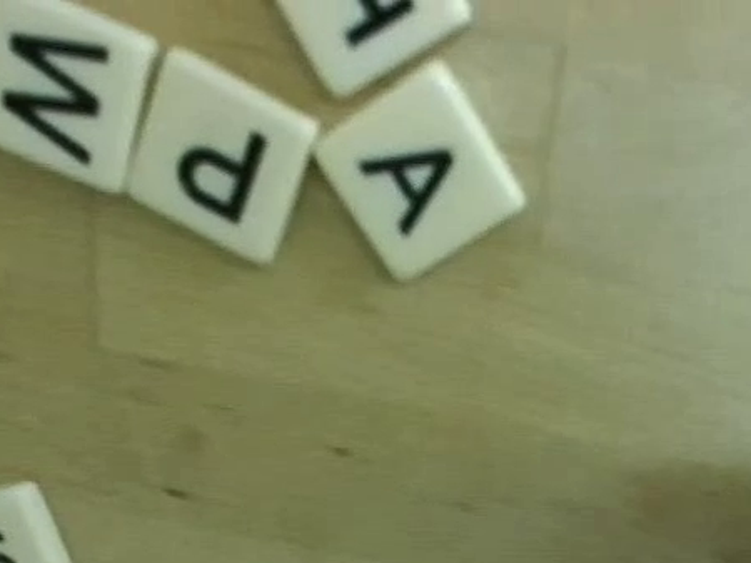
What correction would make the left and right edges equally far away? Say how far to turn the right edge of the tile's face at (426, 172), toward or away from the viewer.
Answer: Turn it 13 degrees away from the viewer
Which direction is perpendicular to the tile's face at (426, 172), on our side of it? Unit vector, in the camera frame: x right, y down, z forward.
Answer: (-0.26, 0.21, -0.94)
